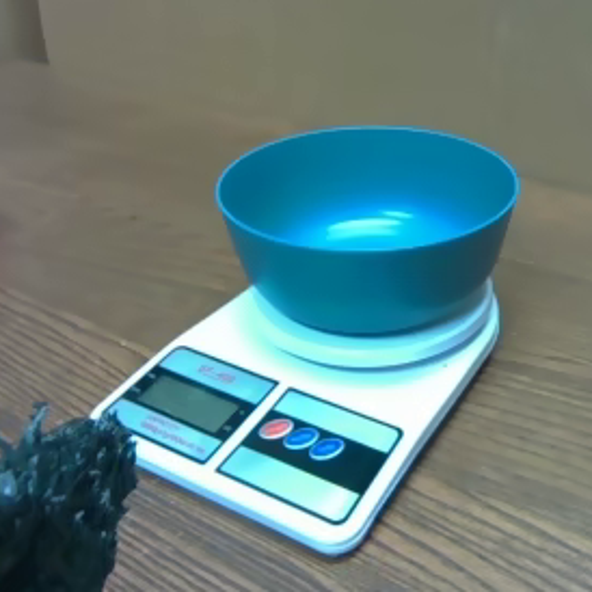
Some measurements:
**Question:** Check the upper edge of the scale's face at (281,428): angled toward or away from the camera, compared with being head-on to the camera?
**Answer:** away from the camera

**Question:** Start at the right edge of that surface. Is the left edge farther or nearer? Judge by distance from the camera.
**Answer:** farther

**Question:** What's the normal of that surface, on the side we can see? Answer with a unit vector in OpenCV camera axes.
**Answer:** [-0.13, -0.78, -0.61]

